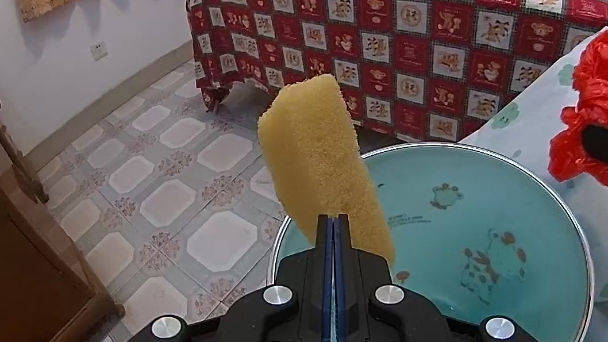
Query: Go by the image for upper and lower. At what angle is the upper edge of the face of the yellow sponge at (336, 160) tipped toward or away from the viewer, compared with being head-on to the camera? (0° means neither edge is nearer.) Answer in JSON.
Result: {"direction": "toward", "degrees": 3}
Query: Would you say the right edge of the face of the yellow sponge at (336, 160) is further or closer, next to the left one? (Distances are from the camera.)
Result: further
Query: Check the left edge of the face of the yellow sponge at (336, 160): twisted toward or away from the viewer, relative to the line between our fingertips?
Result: toward
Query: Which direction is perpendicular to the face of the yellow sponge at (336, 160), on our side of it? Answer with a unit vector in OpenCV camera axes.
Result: (0.42, 0.08, -0.90)
